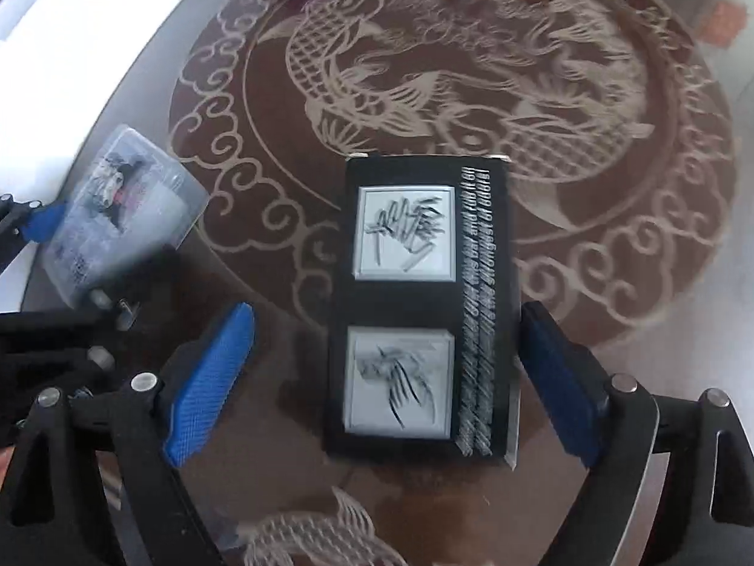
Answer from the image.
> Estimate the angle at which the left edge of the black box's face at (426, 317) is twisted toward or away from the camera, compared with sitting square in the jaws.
9 deg away from the camera.
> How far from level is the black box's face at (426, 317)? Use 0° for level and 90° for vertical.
2 deg.
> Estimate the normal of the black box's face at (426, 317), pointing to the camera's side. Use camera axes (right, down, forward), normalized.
(-0.16, -0.18, -0.97)
